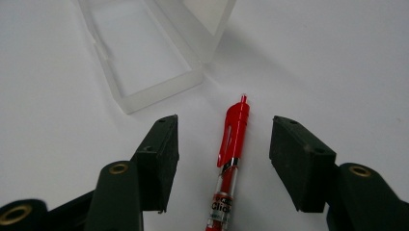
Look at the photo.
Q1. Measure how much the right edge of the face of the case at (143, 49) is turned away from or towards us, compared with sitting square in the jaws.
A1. Towards us by 3 deg

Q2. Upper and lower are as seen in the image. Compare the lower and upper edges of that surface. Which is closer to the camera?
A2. The lower edge

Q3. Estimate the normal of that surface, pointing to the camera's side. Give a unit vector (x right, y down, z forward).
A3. x=-0.04, y=-0.53, z=-0.85

